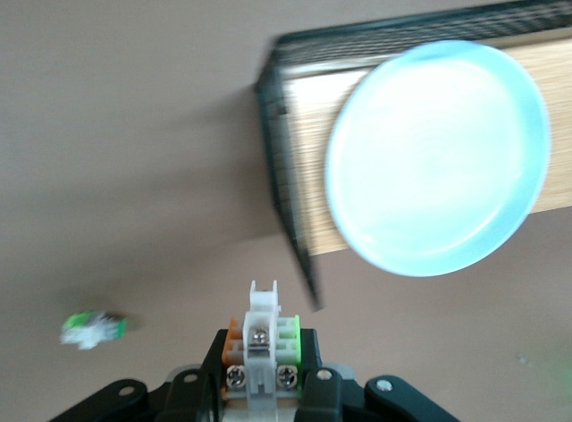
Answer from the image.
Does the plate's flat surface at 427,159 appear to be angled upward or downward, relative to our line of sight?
down
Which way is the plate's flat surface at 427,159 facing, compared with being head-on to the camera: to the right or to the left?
right
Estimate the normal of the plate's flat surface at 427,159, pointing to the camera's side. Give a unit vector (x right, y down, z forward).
(0.13, 0.27, -0.95)
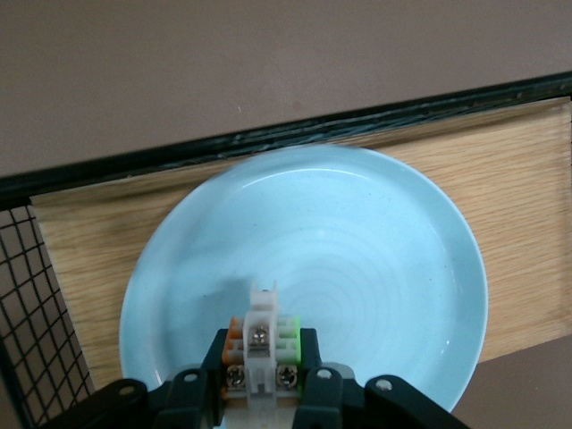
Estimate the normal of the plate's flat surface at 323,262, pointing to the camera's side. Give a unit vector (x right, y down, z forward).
(0.17, 0.17, -0.97)
